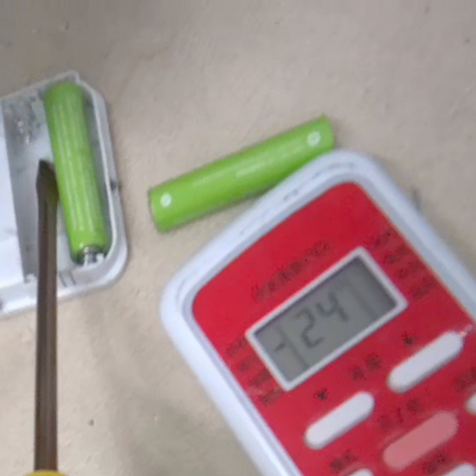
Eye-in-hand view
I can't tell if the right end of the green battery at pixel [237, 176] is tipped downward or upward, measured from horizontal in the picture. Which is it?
up
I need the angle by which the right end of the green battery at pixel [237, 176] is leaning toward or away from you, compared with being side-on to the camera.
away by 7°
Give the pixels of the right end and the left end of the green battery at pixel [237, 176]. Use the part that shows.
[333, 132] and [152, 215]
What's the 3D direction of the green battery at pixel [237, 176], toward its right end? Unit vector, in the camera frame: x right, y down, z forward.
[0.94, -0.32, 0.11]
